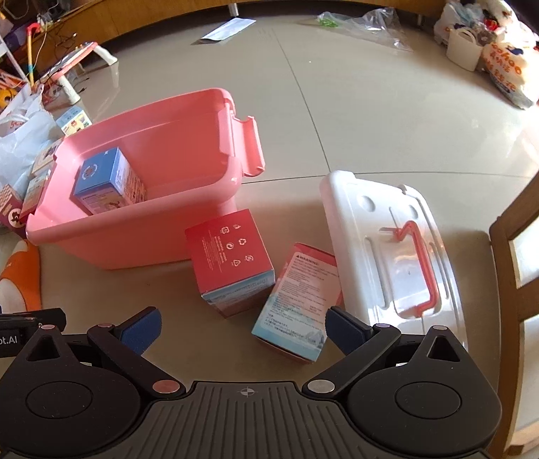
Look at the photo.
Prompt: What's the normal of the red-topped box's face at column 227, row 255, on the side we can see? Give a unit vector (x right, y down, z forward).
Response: (-0.06, -0.50, -0.87)

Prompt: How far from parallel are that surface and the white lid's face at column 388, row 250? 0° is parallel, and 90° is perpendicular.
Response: 22°

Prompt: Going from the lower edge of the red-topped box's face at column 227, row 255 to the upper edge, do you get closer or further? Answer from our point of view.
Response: further

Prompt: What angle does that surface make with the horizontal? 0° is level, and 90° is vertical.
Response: 1°

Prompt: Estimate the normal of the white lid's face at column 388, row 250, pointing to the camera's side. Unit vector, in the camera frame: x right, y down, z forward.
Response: (0.32, -0.51, -0.80)

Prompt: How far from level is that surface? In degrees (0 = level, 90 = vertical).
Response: 22°

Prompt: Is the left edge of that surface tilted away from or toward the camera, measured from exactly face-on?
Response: toward

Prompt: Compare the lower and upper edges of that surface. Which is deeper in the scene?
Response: upper

